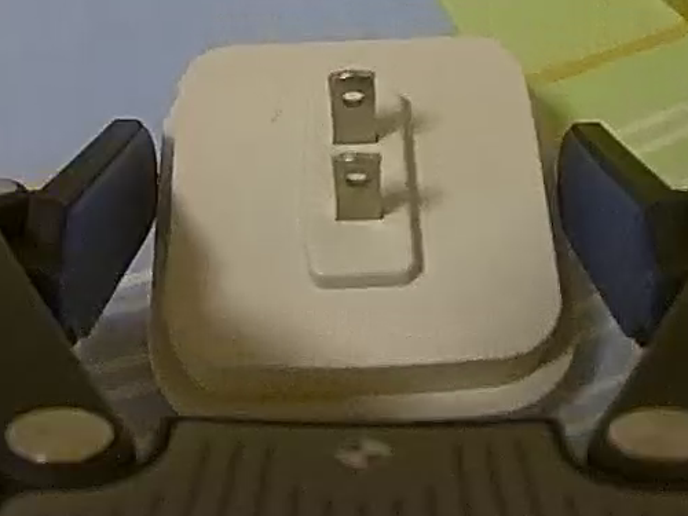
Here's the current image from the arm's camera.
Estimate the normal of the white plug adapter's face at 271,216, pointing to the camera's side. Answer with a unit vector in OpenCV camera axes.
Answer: [-0.08, -0.45, -0.89]
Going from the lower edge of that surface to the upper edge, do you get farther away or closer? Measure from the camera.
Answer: farther away
